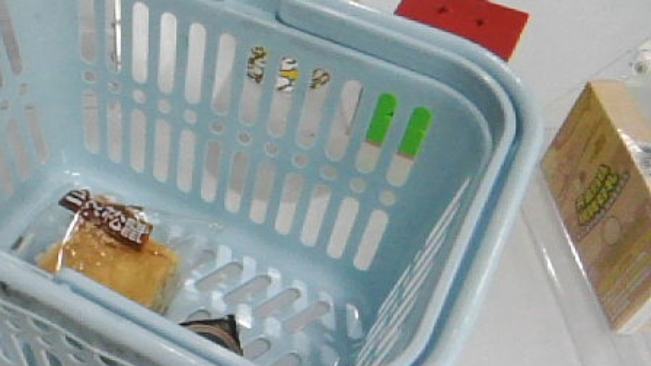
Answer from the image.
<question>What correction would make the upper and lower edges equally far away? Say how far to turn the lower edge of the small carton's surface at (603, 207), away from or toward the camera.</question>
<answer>Turn it 3 deg away from the camera</answer>
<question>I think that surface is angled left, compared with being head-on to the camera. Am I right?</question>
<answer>Yes</answer>
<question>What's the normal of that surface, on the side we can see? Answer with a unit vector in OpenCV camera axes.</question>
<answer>x=-0.97, y=-0.02, z=-0.25</answer>
